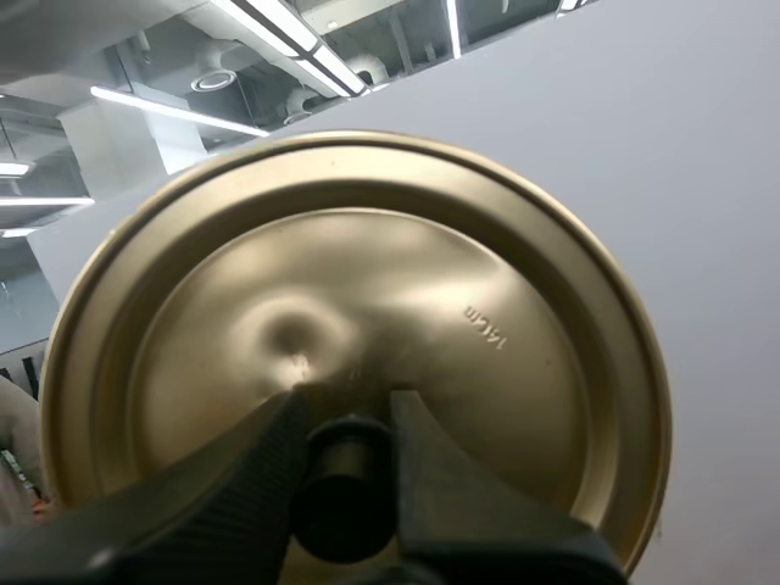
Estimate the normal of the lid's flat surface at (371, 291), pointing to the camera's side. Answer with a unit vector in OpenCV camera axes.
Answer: (-0.04, 0.06, -1.00)
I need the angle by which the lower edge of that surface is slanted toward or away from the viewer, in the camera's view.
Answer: 3 deg away
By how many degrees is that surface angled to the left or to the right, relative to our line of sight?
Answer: 4 deg left
